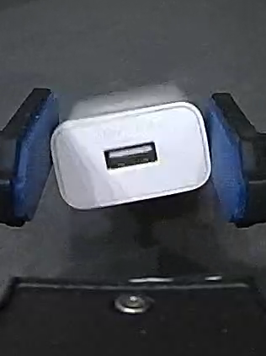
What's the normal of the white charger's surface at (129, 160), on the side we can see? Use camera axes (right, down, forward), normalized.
x=-0.05, y=0.24, z=-0.97
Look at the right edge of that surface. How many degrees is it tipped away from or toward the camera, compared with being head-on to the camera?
toward the camera by 3 degrees
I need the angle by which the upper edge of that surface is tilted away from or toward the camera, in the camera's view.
toward the camera by 12 degrees
